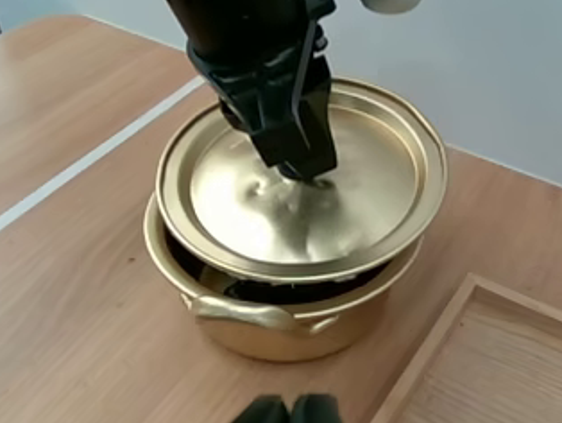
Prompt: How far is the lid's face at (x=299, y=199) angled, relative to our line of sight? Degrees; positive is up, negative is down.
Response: 43

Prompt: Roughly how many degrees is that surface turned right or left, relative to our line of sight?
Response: left by 4°

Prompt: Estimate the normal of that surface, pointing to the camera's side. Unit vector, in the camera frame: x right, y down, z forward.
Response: [-0.08, -0.67, -0.74]

